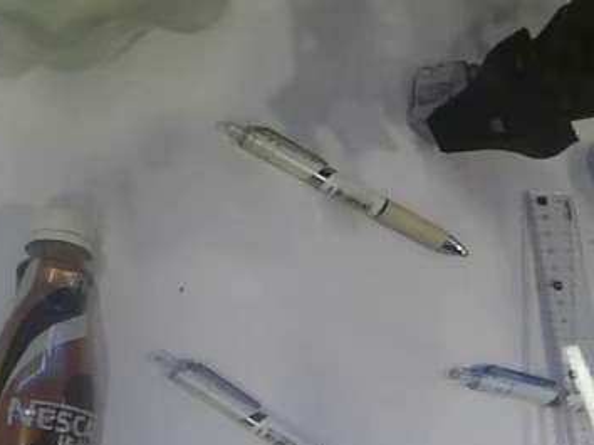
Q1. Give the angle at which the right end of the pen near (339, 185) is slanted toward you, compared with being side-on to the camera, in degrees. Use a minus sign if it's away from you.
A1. -12

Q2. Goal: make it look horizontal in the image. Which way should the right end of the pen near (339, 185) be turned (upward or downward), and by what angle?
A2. Turn it upward by 29 degrees

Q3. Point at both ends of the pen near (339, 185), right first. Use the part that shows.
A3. (465, 256) and (220, 118)

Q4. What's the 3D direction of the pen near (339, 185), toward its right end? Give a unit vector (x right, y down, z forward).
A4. [0.84, 0.50, 0.18]

